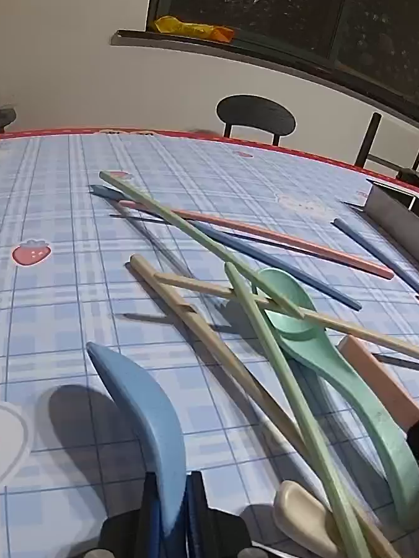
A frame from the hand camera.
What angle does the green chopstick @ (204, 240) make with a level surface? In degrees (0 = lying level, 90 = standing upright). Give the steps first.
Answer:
Ends: right (303, 317); left (99, 171)
Axis, left to right (right, down, forward): [0.57, 0.49, -0.66]
Up: [0.21, -0.81, -0.54]
Result: 4 degrees
